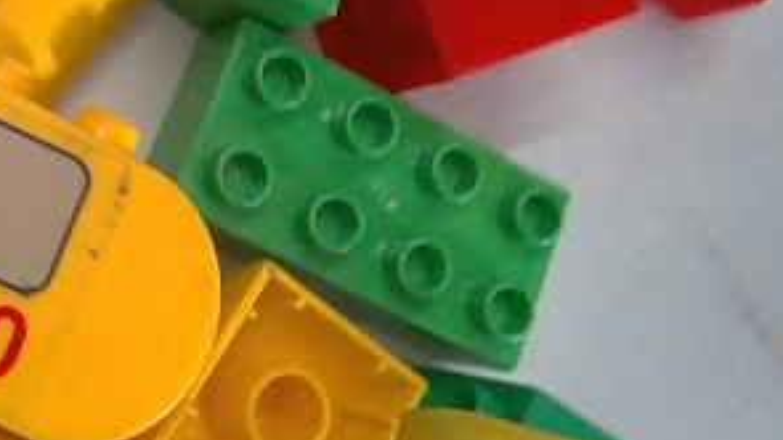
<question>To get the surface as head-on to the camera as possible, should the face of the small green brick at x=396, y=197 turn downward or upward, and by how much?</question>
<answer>Turn it 5 deg down</answer>
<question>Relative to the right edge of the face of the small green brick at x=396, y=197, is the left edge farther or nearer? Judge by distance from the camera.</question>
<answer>Nearer</answer>
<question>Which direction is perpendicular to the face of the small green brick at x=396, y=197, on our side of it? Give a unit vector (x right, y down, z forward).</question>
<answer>x=0.54, y=-0.05, z=-0.84</answer>
